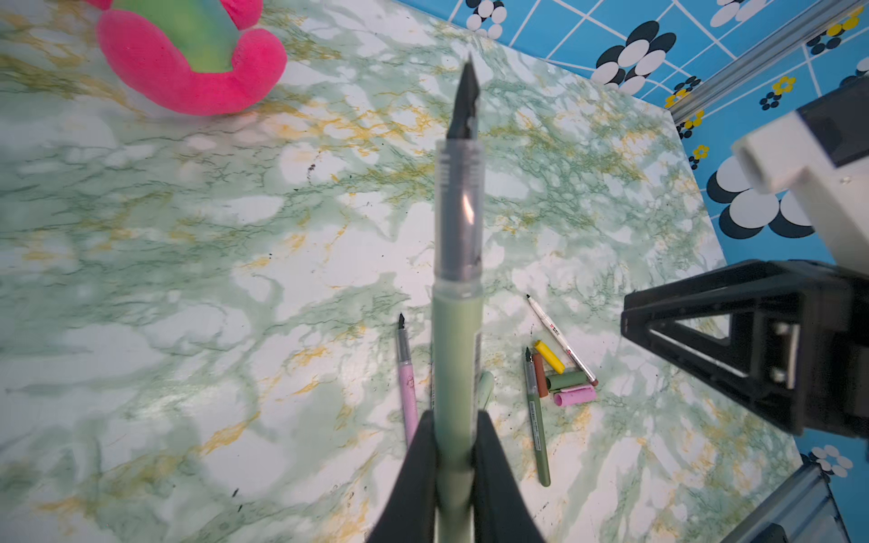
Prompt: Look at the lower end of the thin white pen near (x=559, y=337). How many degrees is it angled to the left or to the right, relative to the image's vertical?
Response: To the right by 38°.

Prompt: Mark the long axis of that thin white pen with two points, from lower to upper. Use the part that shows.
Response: (x=596, y=385) and (x=526, y=294)

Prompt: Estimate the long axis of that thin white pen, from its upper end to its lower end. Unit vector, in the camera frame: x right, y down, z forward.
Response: x=0.64, y=0.77, z=0.04

